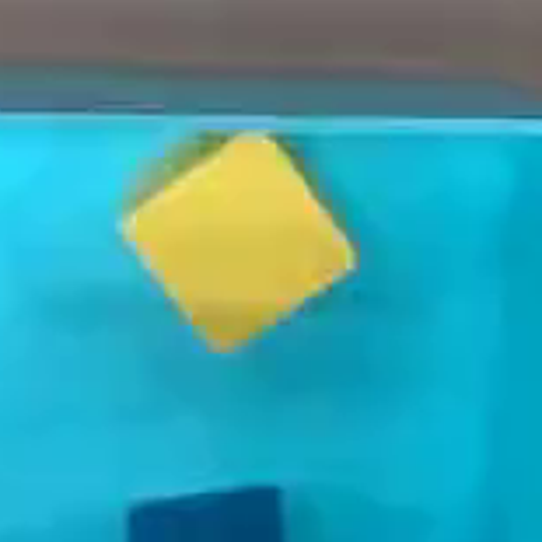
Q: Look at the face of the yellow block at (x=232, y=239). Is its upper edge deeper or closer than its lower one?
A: Closer
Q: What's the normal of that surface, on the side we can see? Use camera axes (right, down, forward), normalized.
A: (0.00, 0.33, -0.94)
